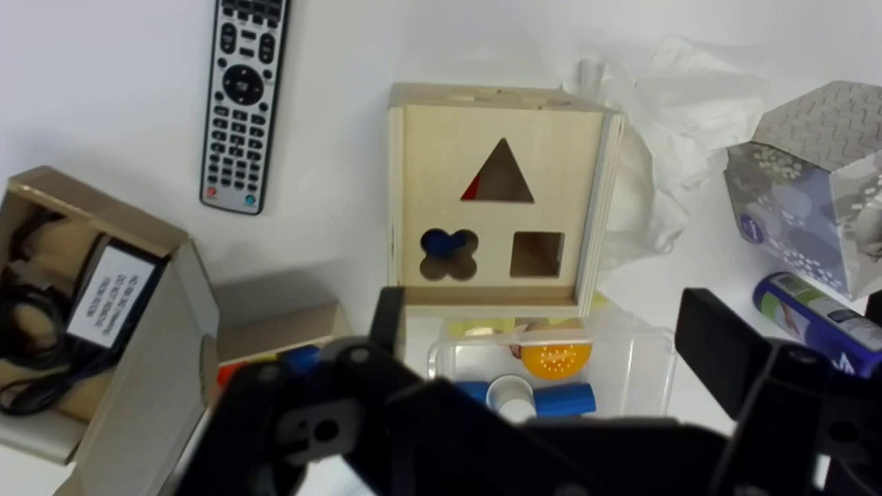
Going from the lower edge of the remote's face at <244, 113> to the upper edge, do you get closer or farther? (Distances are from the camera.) Closer.
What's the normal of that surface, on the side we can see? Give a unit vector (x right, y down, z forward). (0.11, 0.40, -0.91)
